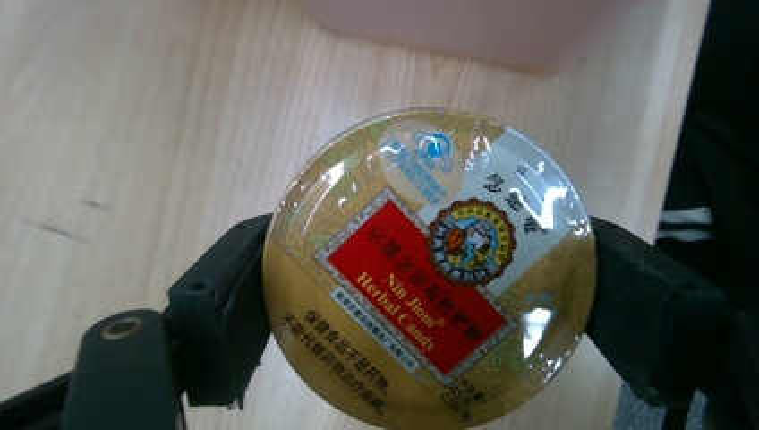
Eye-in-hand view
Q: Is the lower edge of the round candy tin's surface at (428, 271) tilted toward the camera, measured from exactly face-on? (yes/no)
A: no
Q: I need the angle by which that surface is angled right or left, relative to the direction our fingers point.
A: 1° right
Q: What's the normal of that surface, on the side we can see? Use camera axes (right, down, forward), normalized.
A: x=0.01, y=0.09, z=-1.00
